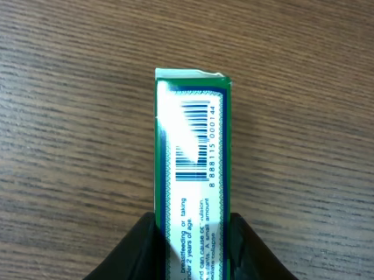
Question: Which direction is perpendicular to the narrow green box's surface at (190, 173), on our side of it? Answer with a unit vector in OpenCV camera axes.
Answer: x=0.05, y=0.11, z=-0.99

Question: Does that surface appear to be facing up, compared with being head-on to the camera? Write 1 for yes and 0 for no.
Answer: 0

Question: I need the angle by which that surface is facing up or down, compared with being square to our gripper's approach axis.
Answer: 22 degrees up

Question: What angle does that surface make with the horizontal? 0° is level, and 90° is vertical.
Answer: 12 degrees

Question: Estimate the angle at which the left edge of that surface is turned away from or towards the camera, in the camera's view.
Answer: 4 degrees towards

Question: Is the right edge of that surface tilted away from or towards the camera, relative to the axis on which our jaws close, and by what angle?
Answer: 4 degrees away

